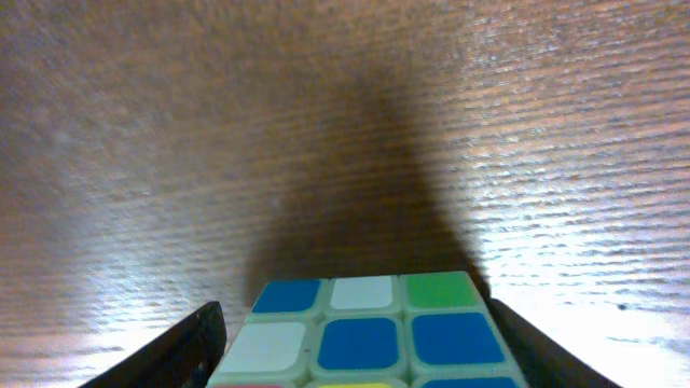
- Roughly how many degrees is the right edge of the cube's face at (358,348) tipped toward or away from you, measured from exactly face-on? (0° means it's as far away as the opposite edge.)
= 3 degrees toward me.
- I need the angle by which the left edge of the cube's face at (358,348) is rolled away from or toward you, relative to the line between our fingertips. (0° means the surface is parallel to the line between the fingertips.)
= 4 degrees away from me.
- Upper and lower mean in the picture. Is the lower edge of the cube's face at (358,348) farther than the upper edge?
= No.
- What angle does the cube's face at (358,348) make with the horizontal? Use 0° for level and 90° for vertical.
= 86 degrees.
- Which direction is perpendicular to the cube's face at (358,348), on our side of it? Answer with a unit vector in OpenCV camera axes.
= x=-0.06, y=-0.94, z=-0.33
